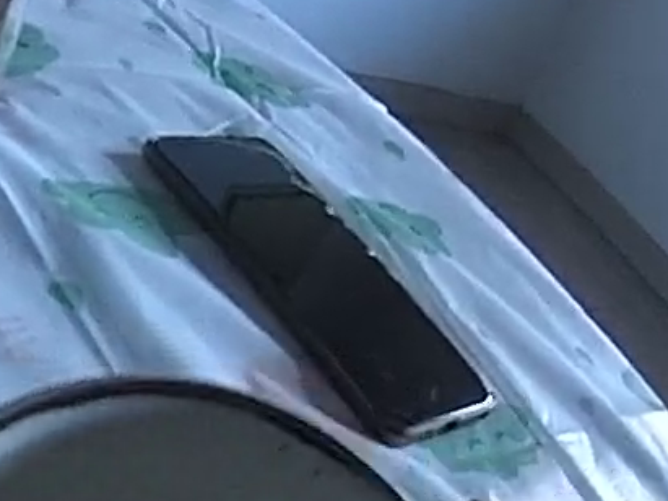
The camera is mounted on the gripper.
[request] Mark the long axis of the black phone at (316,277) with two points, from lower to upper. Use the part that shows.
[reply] (452,444) and (170,119)
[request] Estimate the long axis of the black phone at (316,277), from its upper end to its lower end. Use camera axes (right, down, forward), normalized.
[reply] (0.61, 0.67, -0.43)
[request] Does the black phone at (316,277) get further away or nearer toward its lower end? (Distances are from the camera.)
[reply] nearer
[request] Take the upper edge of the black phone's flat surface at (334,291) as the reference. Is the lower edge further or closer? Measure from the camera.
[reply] closer
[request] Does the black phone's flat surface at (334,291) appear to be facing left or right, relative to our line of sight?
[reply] right
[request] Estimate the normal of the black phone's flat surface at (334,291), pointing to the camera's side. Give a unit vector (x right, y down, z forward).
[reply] (0.49, -0.74, -0.47)
